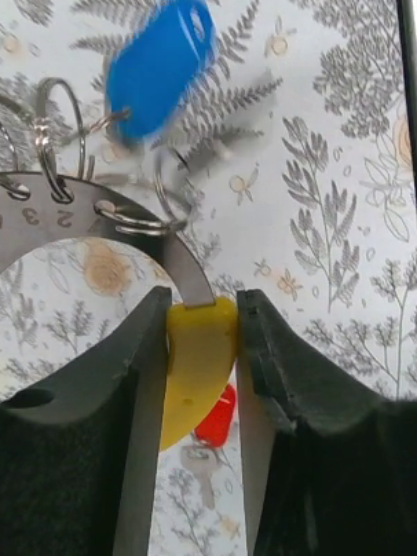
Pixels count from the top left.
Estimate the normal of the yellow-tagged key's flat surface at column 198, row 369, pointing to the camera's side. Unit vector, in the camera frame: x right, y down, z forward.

x=0.14, y=0.58, z=-0.80

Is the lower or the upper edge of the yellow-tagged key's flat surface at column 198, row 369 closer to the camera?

Upper

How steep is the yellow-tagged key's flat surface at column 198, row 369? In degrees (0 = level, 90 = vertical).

22 deg

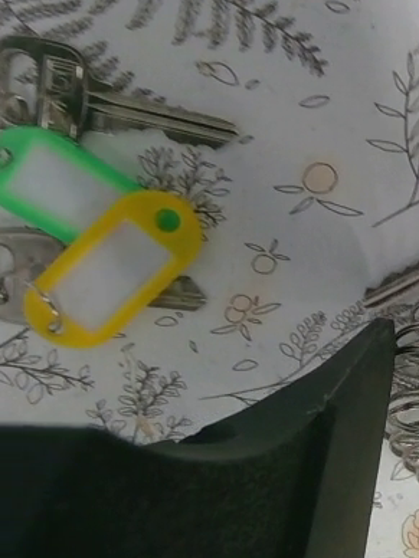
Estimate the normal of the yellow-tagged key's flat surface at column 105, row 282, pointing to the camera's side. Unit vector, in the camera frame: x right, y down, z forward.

x=-0.19, y=0.34, z=-0.92

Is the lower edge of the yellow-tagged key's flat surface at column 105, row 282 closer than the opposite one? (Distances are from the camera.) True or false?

False

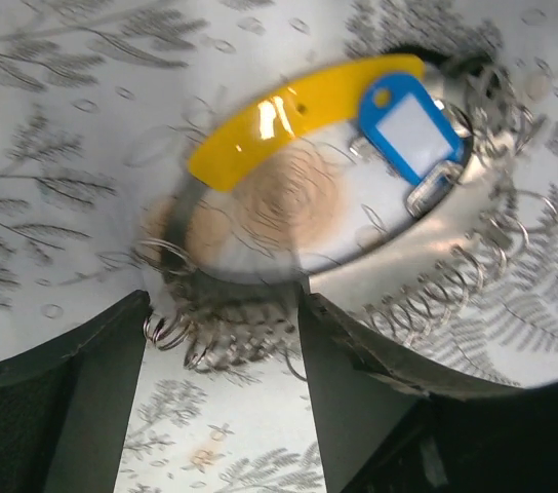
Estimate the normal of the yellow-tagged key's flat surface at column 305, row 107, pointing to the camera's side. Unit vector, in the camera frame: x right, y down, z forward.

x=0.21, y=0.34, z=-0.92

